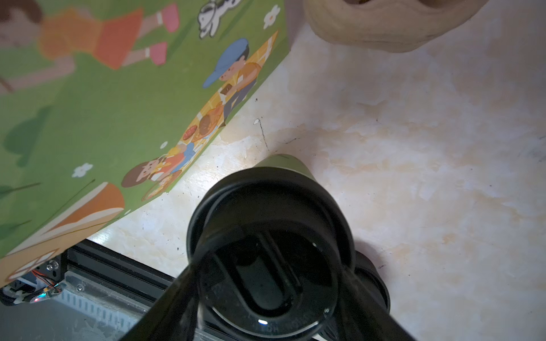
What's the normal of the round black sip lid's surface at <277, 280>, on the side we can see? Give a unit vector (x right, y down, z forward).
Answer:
[-0.03, 0.26, -0.96]
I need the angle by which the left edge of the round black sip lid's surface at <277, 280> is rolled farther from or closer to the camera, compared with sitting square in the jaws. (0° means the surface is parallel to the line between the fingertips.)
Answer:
4° farther
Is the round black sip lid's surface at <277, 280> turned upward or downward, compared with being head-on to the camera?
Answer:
down
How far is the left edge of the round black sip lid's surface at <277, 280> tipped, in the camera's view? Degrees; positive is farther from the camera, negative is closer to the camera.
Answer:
1
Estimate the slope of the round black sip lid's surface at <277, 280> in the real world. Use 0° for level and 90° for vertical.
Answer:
5°
